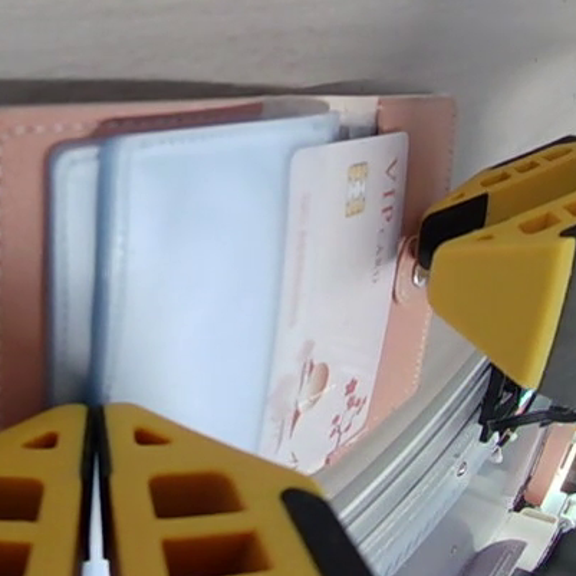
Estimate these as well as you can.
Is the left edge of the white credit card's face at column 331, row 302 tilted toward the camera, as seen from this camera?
yes

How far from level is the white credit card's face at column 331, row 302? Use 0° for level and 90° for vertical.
2 deg

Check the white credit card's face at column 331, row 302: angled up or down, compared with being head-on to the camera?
down

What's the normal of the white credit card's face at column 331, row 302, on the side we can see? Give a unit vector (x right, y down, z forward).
x=0.80, y=0.25, z=-0.55

